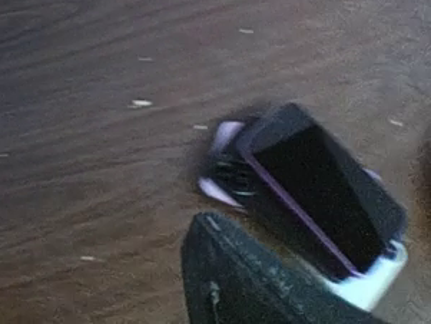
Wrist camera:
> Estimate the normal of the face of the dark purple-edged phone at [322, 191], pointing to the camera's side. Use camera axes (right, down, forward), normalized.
(0.24, -0.43, -0.87)
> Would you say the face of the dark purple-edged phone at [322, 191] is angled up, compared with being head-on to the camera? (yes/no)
Yes
